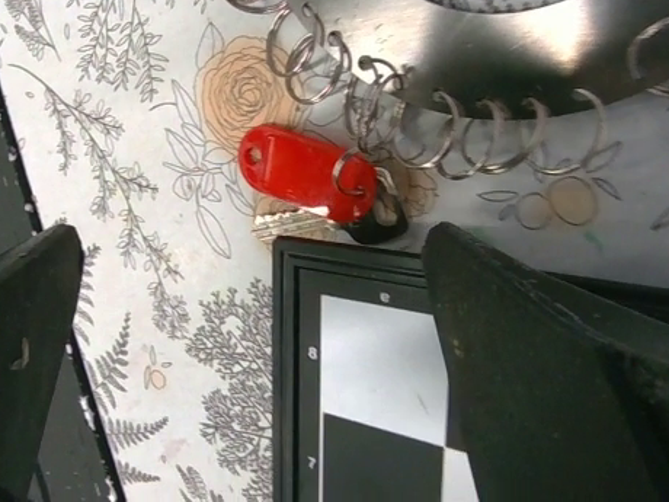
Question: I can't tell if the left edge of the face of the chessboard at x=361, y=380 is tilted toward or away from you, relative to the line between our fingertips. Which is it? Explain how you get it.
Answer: Normal (right, down, forward): [-0.39, 0.26, -0.88]
Line between the fingertips: [0.99, -0.01, 0.11]
Result: away

